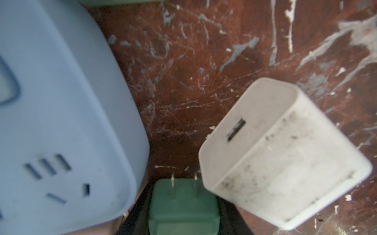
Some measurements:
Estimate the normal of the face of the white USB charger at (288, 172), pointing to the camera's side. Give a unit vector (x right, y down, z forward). [0.06, 0.38, -0.92]
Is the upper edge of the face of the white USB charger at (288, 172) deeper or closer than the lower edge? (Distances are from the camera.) closer
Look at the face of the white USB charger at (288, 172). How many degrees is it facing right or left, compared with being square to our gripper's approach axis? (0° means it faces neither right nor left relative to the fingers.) 2 degrees right
